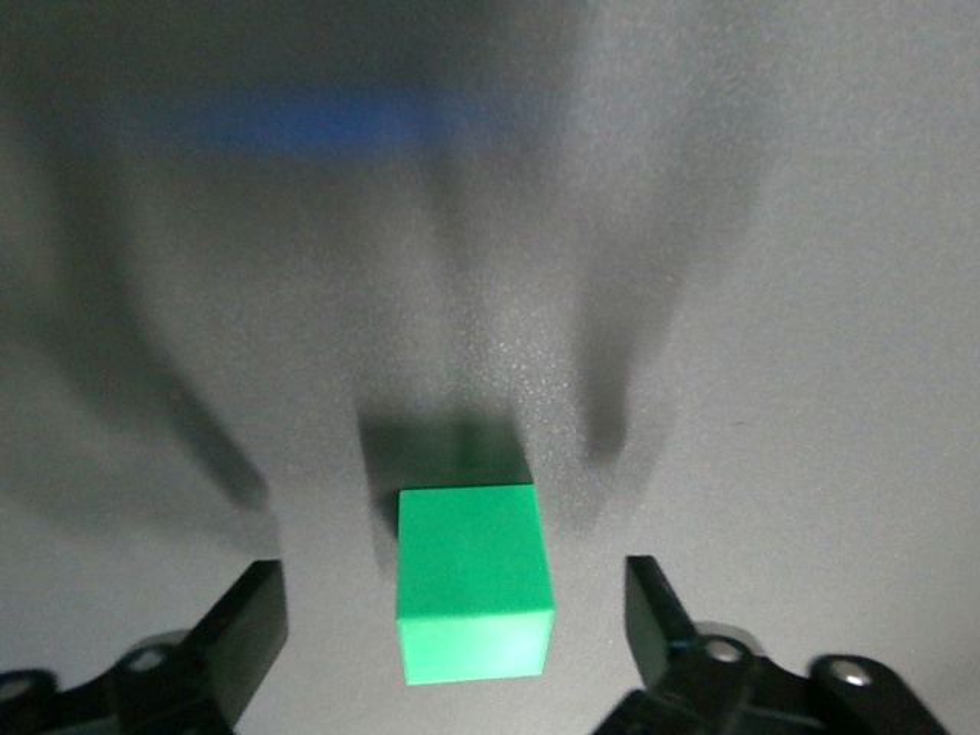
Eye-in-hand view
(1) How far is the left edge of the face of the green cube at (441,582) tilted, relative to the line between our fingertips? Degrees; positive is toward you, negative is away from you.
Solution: 3
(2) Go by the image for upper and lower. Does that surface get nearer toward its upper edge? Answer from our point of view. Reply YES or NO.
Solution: NO
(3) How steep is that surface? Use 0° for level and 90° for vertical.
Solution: 84 deg
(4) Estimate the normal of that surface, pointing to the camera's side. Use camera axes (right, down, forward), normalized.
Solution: (0.03, -0.69, -0.72)
